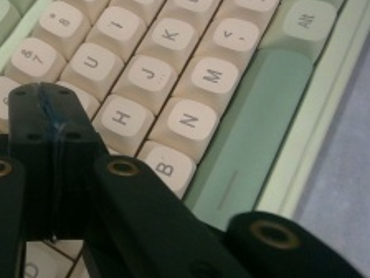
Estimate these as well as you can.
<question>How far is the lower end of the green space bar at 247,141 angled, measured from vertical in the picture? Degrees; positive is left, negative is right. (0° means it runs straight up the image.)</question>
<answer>24</answer>
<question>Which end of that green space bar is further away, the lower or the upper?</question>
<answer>The upper end.</answer>
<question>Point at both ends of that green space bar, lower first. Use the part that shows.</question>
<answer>210,223 and 287,50</answer>
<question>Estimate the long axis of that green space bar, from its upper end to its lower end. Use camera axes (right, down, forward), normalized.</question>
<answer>(-0.37, 0.80, -0.47)</answer>
